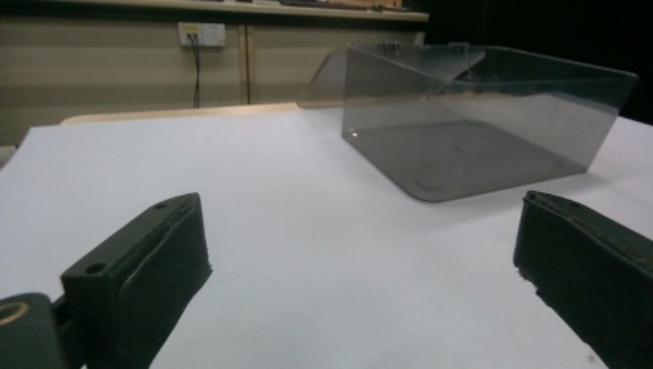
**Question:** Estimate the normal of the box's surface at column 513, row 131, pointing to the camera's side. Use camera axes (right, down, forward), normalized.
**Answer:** [0.38, 0.50, -0.78]

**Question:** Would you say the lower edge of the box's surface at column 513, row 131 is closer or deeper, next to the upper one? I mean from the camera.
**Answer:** Deeper

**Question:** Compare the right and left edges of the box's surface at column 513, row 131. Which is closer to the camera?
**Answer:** The left edge

